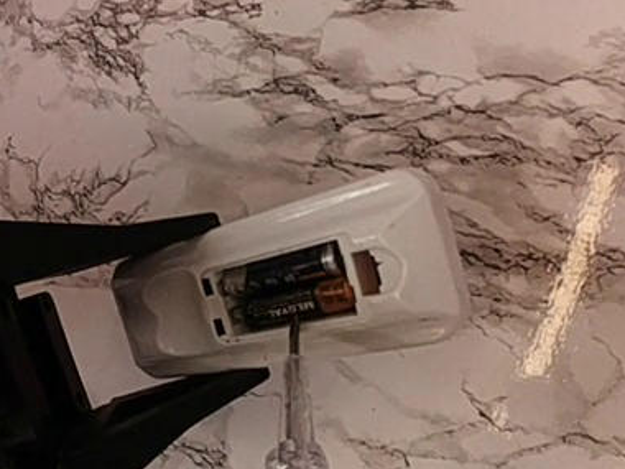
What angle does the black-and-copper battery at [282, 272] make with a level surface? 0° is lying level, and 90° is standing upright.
13°
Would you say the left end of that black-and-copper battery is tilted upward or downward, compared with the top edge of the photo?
downward
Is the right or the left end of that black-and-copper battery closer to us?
the right end
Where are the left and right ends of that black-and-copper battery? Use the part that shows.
[221, 288] and [341, 257]
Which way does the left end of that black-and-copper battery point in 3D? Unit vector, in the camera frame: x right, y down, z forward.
[-0.83, 0.24, 0.51]
